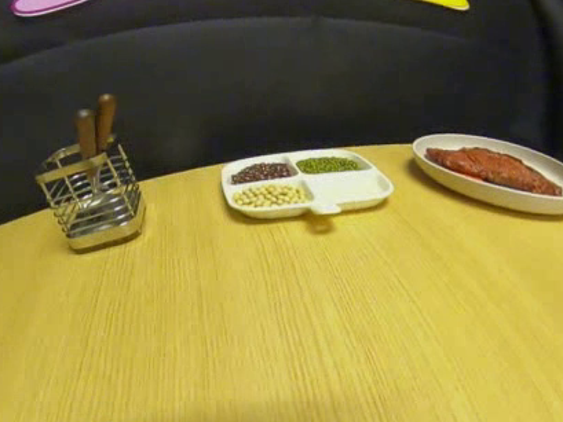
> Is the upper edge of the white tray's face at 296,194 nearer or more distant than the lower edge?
More distant
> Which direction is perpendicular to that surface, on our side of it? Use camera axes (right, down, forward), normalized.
(-0.16, -0.87, -0.47)
